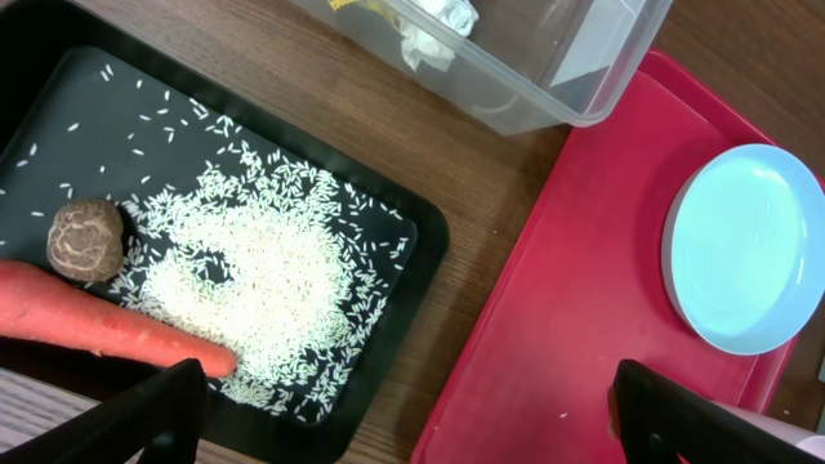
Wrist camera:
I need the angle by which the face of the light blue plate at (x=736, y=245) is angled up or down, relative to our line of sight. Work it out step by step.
Normal (right, down, forward): [0.24, 0.03, -0.97]
Result: 5° down

